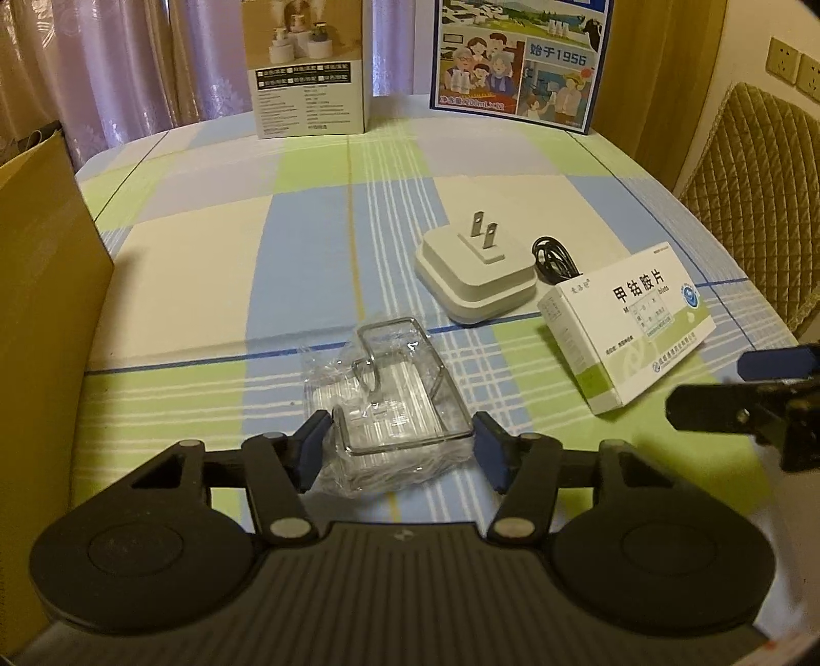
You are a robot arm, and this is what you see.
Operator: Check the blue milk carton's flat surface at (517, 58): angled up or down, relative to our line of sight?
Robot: down
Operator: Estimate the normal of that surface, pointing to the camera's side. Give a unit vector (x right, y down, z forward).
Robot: x=-0.17, y=0.76, z=-0.63
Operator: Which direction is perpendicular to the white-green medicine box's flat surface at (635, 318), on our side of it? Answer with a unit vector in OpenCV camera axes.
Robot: x=0.17, y=-0.37, z=-0.91
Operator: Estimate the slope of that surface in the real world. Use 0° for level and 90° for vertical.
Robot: 18°
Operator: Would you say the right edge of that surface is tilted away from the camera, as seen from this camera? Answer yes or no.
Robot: yes
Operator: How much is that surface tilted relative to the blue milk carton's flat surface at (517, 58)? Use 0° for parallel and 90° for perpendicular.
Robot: 75°
